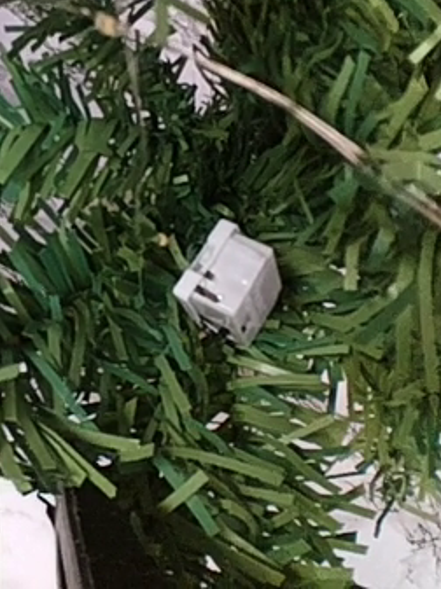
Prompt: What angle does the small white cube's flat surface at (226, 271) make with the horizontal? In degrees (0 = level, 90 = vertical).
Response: 16 degrees

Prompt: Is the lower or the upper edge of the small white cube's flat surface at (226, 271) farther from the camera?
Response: Upper

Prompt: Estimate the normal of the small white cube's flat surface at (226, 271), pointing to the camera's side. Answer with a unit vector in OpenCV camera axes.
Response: x=0.06, y=-0.28, z=-0.96

